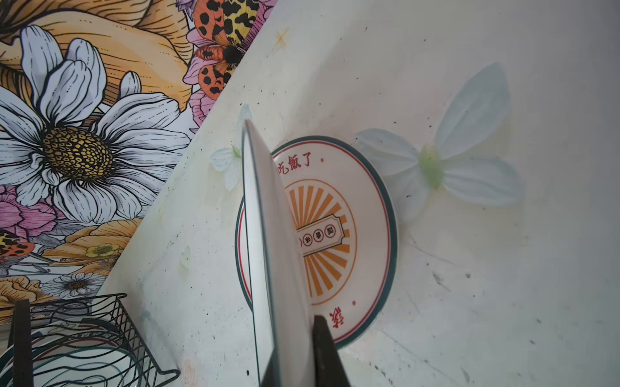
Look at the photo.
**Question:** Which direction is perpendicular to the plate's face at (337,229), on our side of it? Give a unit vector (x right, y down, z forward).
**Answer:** [-0.58, -0.15, -0.80]

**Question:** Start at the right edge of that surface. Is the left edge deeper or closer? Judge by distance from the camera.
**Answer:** Deeper

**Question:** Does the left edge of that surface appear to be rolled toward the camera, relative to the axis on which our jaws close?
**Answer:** No

